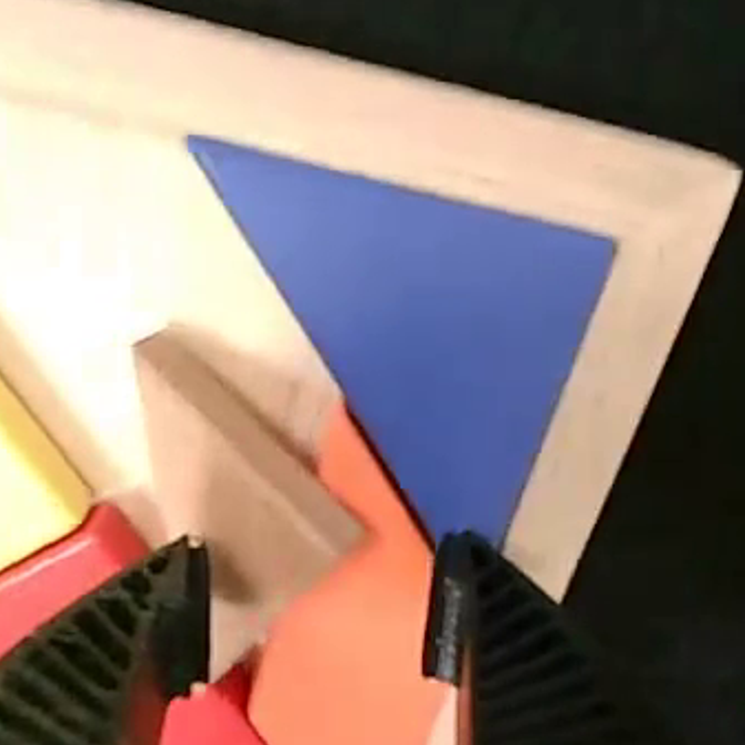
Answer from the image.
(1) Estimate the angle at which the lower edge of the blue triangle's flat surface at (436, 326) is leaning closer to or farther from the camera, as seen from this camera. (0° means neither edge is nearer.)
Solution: 19° farther from the camera.
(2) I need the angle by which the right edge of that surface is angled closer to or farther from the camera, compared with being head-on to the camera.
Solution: 5° farther from the camera.
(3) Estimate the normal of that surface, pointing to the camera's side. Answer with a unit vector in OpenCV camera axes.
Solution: [0.02, 0.37, -0.93]
